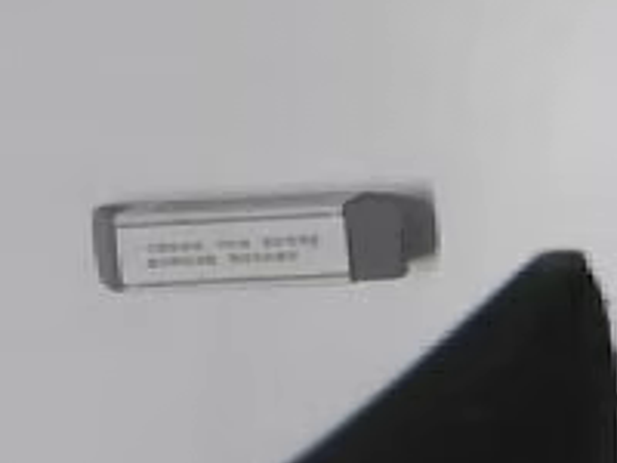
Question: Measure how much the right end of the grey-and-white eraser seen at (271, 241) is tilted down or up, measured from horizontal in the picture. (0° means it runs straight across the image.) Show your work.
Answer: Ends: right (433, 232); left (96, 250)
Result: Up by 3 degrees

